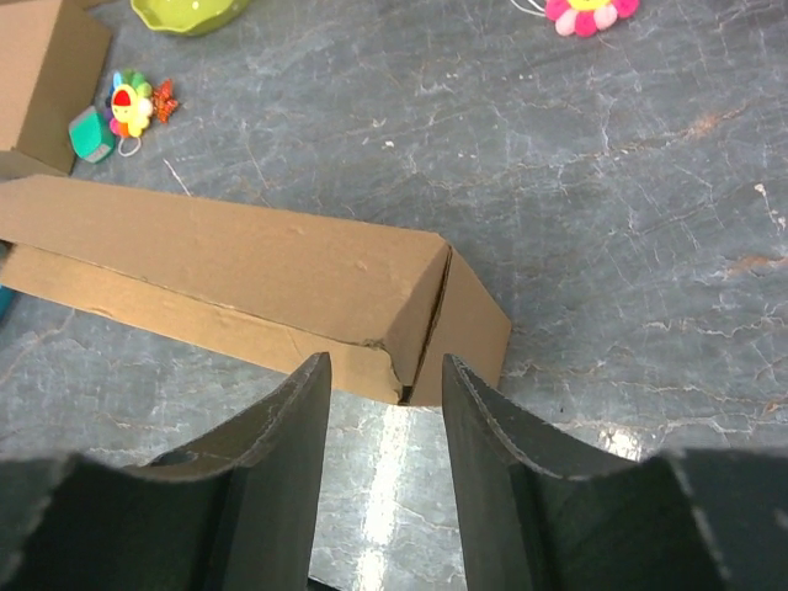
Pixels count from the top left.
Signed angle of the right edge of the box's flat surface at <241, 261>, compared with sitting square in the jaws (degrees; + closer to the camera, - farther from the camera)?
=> 12
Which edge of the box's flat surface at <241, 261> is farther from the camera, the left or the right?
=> left
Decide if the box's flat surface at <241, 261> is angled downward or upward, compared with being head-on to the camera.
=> up
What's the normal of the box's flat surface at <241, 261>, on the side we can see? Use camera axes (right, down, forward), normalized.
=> (-0.20, -0.64, -0.74)
